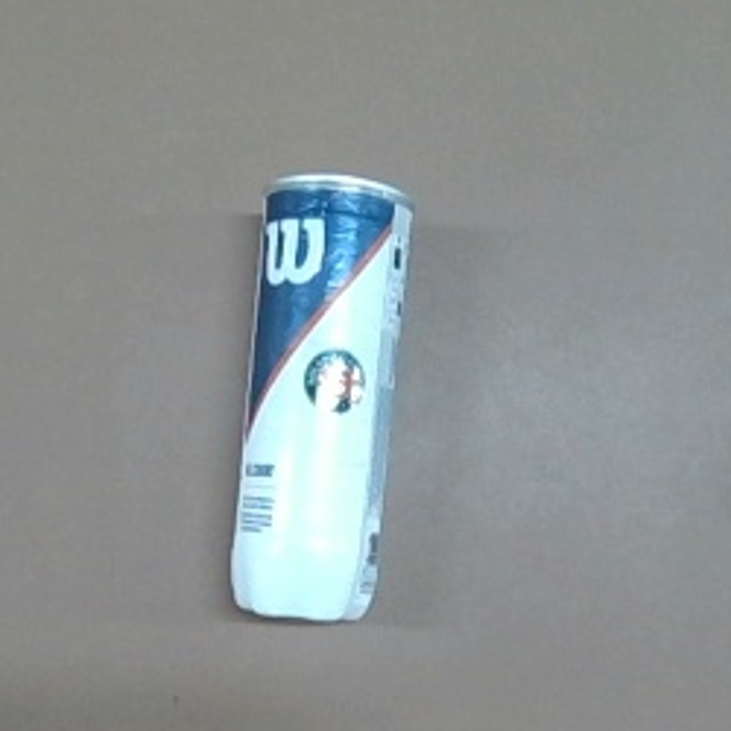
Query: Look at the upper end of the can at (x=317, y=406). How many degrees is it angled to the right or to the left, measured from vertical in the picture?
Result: Right by 4 degrees.
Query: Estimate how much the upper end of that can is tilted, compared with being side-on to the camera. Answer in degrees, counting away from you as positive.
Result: 3
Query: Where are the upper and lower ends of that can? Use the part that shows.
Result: (x=335, y=175) and (x=301, y=620)
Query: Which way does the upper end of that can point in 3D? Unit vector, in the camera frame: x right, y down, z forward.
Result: x=0.08, y=-0.99, z=0.09
